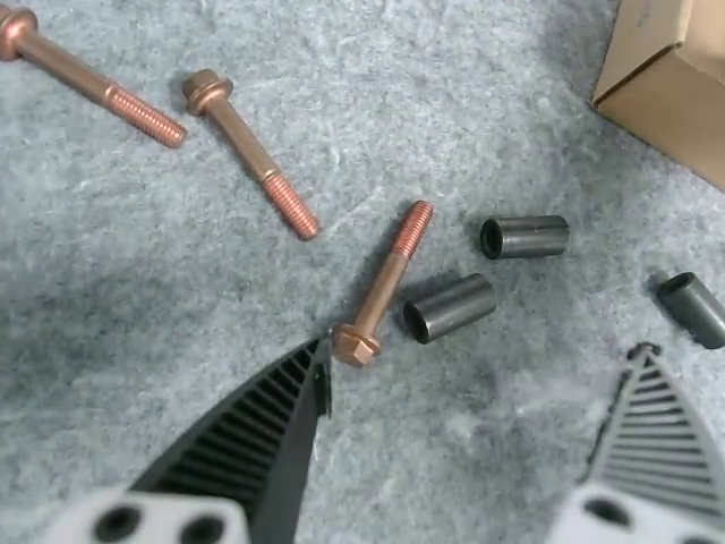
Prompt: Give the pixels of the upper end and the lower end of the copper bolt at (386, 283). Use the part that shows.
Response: (427, 203) and (345, 363)

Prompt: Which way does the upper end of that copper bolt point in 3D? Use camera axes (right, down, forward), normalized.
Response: x=0.43, y=-0.79, z=0.45

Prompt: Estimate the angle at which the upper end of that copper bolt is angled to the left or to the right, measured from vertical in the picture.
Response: to the right by 27 degrees

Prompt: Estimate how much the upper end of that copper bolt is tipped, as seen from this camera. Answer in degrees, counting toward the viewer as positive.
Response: -27

